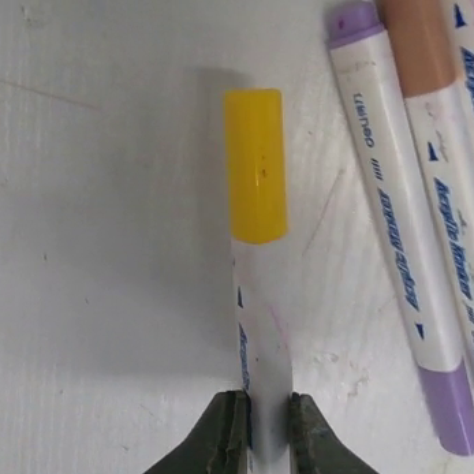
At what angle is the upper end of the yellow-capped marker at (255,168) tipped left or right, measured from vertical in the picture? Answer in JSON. {"direction": "left", "degrees": 5}
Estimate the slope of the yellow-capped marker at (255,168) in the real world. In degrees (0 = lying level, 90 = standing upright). 3°
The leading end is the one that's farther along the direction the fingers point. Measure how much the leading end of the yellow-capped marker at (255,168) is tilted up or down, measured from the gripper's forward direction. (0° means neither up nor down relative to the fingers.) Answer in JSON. {"direction": "up", "degrees": 60}
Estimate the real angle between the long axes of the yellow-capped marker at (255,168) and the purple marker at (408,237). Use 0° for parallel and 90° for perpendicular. 16°
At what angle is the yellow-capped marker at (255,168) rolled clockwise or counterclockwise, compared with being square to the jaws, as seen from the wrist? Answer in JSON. {"direction": "counterclockwise", "degrees": 5}
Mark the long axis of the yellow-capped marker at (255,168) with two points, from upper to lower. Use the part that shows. (249,89) and (261,243)
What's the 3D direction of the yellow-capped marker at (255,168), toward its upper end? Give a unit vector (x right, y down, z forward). [-0.09, -0.98, -0.19]
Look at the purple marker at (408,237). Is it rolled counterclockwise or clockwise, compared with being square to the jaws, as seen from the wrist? Counterclockwise
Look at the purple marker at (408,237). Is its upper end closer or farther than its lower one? Closer
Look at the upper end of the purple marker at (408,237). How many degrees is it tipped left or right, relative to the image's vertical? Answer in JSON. {"direction": "left", "degrees": 15}
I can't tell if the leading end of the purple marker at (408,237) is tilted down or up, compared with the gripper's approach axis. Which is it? Up
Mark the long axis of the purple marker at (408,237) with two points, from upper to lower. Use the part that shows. (346,4) and (464,455)
